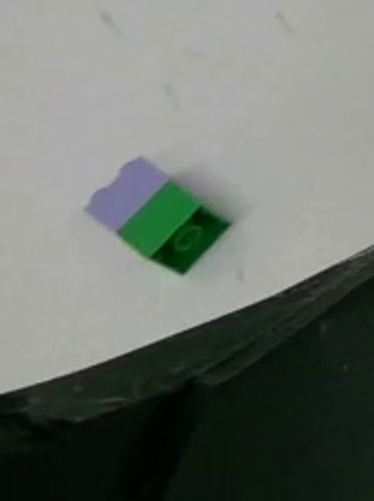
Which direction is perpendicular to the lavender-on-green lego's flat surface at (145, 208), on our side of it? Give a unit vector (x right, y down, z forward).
(-0.44, -0.28, -0.85)
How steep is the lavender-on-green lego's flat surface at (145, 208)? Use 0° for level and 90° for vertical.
2°
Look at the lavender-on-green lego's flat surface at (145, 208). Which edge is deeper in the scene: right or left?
the left edge
